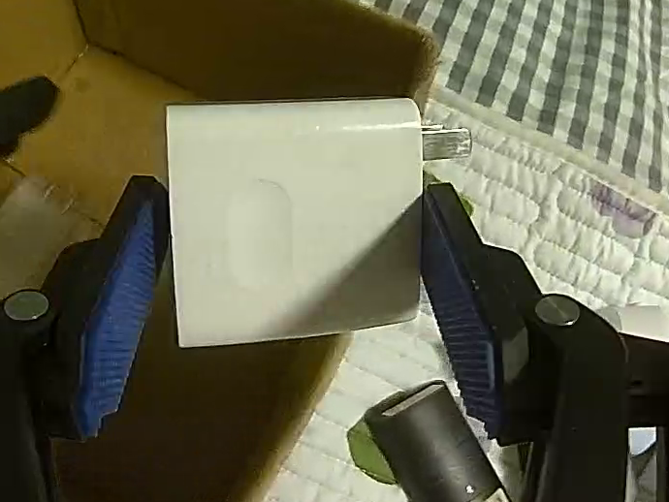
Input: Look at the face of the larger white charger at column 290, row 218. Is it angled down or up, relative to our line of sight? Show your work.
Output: Normal (right, down, forward): x=0.14, y=0.23, z=-0.96
Result: Down
